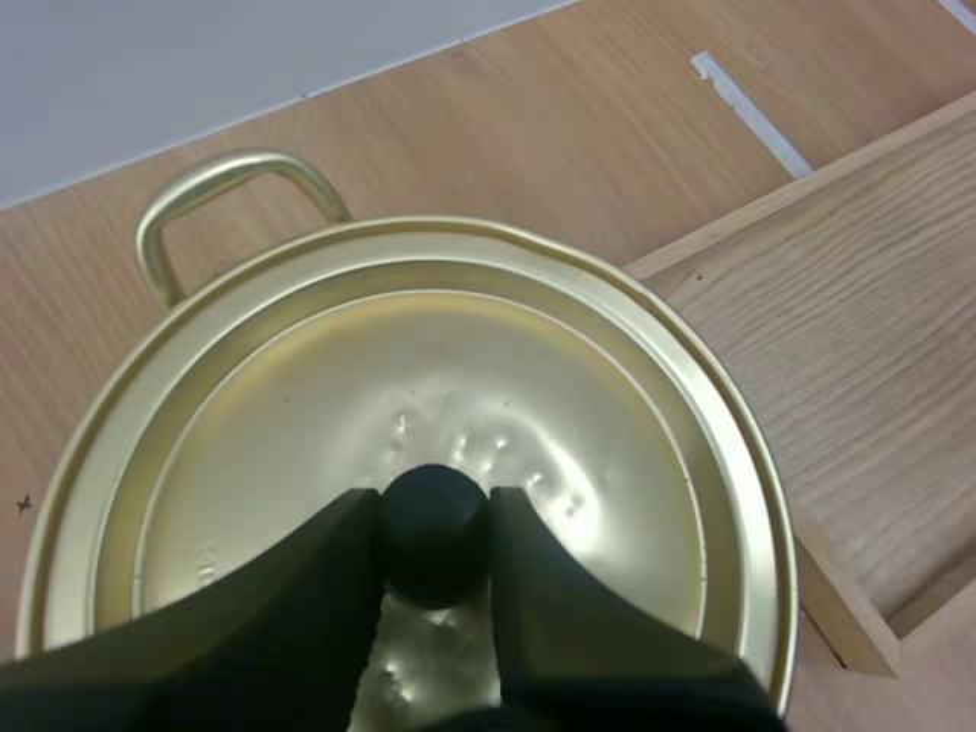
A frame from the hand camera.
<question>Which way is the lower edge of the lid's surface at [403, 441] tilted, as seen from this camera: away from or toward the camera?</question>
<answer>toward</answer>
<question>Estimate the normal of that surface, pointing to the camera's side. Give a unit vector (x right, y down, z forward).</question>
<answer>[0.08, -0.27, -0.96]</answer>
